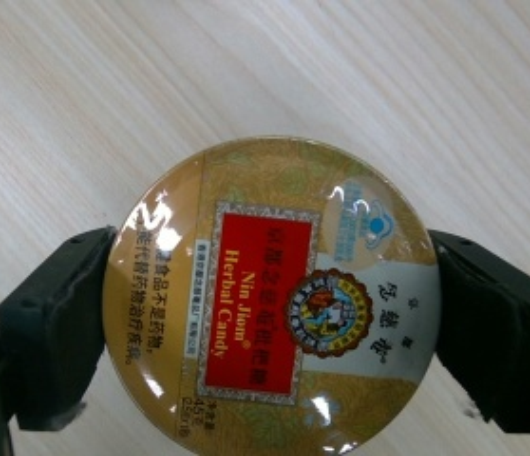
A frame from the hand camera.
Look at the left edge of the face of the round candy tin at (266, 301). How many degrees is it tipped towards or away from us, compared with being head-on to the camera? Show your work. Normal (right, down, forward): [0.09, 0.08, -0.99]
Result: towards by 6°
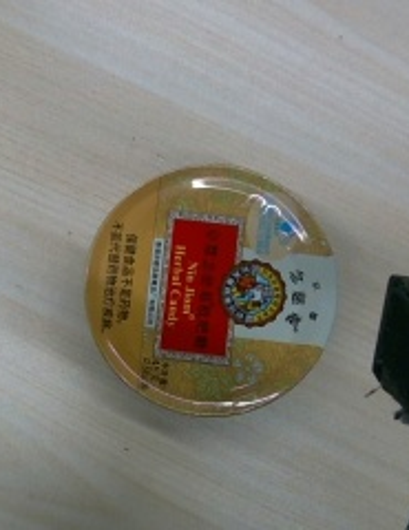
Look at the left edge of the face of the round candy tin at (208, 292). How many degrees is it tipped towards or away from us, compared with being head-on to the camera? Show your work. Normal (right, down, forward): [0.15, -0.02, -0.99]
Result: towards by 9°
